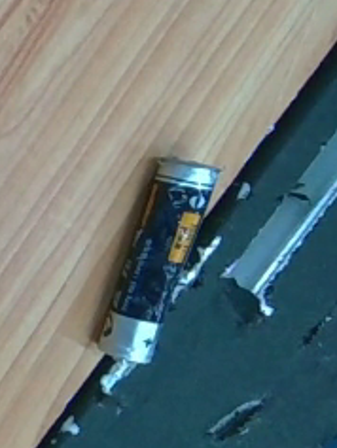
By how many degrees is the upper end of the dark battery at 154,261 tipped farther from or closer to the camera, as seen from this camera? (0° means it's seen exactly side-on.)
closer by 6 degrees
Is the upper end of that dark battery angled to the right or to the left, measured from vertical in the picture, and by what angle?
right by 20 degrees
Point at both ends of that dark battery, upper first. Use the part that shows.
190,161 and 119,357
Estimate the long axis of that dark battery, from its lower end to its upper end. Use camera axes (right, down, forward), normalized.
[0.28, -0.96, -0.06]
